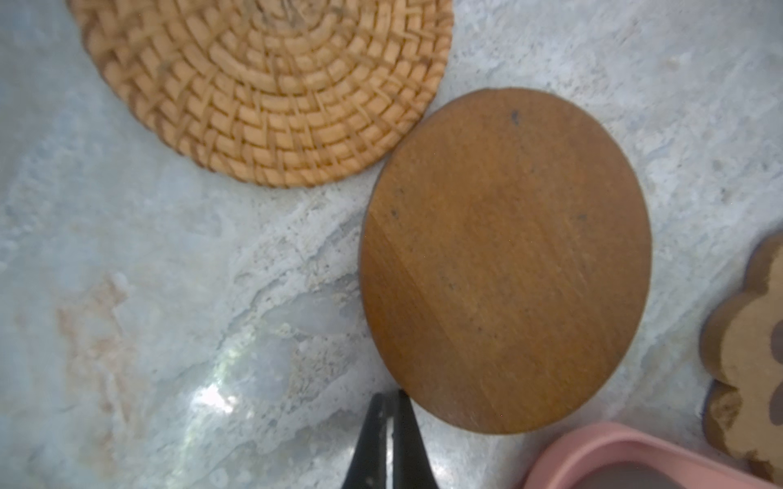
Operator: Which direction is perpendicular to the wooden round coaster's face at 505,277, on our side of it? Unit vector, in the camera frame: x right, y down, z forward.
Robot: [0.15, 0.07, -0.99]
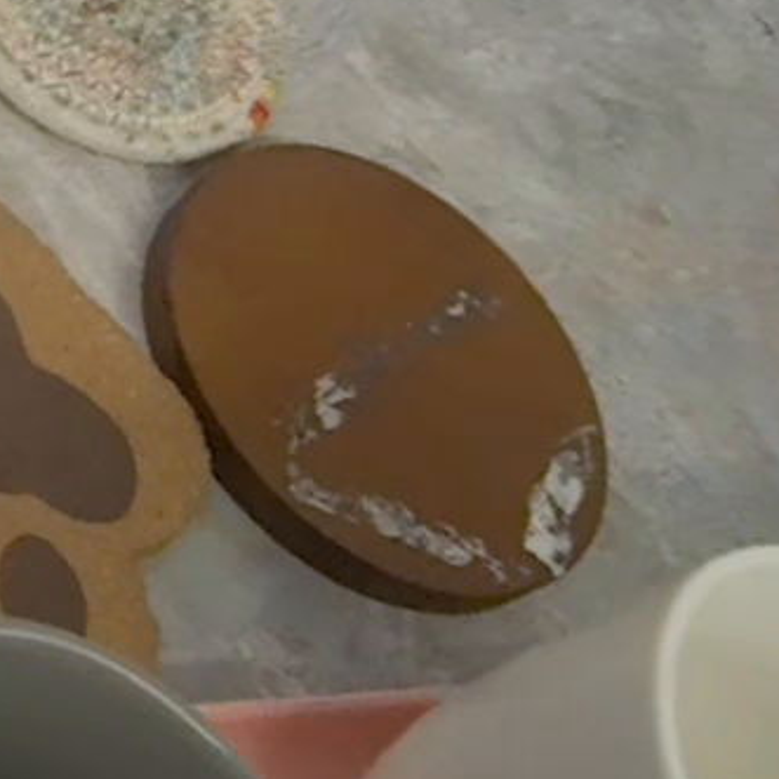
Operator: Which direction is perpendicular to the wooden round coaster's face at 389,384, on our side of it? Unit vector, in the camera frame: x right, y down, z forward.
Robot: [0.58, -0.44, -0.69]
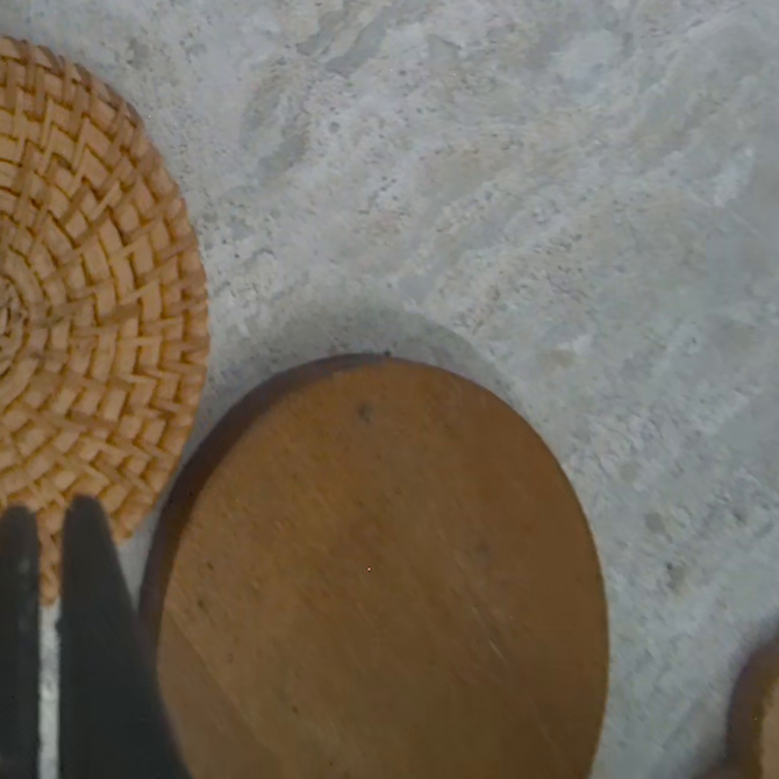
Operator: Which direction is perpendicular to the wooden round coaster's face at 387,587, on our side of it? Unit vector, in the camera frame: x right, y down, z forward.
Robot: [0.60, 0.20, -0.78]
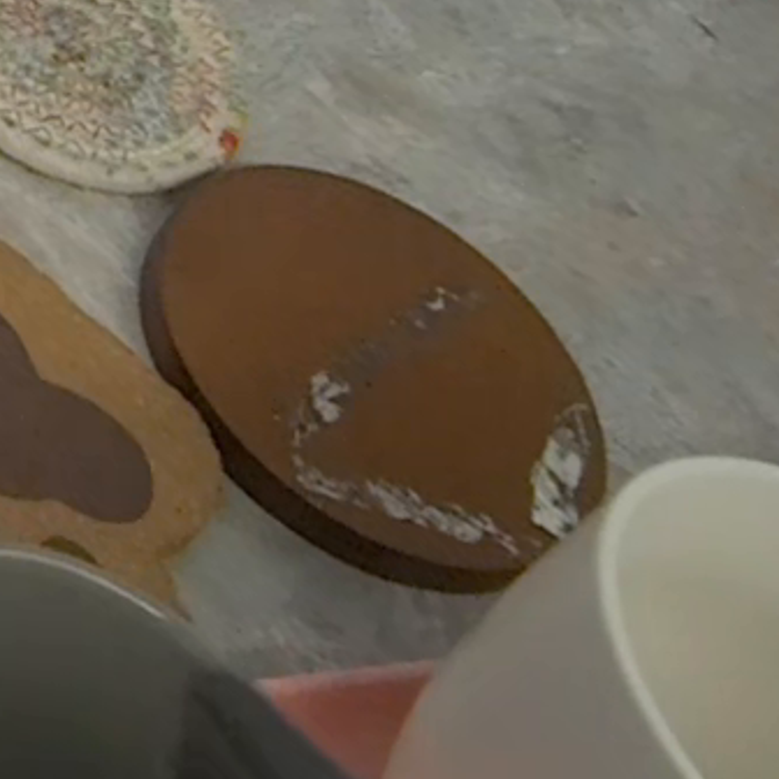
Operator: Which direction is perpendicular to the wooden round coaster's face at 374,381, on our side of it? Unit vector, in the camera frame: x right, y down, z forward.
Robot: [0.47, -0.54, -0.70]
